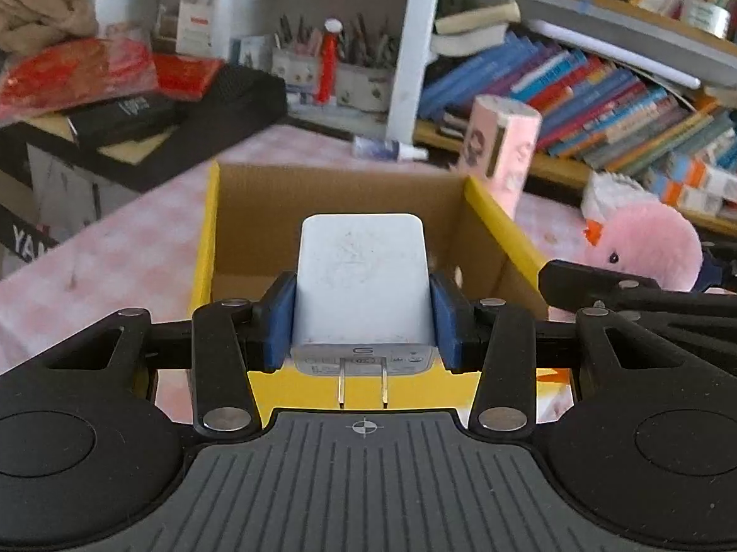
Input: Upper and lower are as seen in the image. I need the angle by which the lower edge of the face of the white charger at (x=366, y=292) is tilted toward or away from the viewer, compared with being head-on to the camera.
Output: 33 deg toward
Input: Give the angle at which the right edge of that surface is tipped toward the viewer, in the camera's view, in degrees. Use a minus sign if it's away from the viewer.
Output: 1
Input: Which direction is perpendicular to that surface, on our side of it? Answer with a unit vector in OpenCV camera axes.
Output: x=-0.01, y=-0.57, z=-0.82
